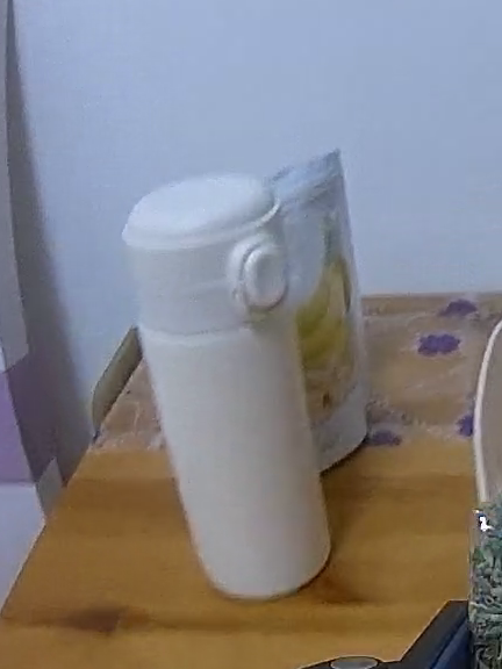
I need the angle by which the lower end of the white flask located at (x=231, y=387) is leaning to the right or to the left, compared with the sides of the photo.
Right by 10°

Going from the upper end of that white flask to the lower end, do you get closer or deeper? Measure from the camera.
Deeper

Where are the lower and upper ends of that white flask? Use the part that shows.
(x=276, y=596) and (x=200, y=177)

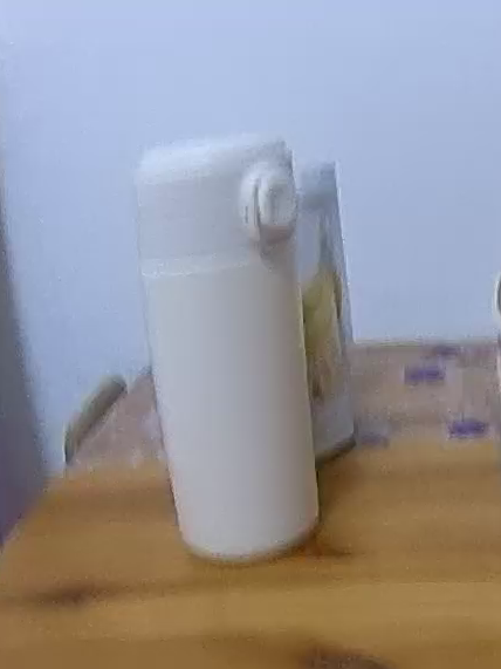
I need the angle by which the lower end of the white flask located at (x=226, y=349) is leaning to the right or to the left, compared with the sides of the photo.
Right by 5°

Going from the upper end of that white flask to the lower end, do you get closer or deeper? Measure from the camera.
Deeper

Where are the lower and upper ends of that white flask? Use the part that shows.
(x=250, y=561) and (x=214, y=139)

